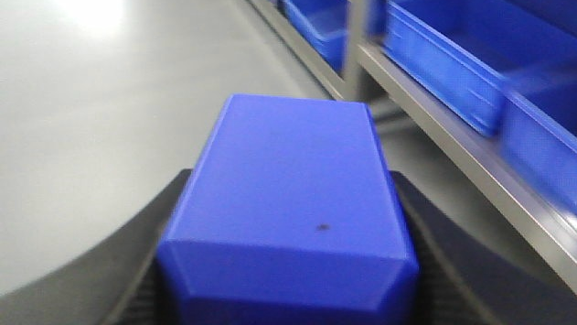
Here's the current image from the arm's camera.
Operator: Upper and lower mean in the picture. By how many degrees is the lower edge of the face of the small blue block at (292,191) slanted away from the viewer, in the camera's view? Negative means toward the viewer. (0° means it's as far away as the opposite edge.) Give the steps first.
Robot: Normal (right, down, forward): (0.02, -0.86, -0.51)
Result: -56
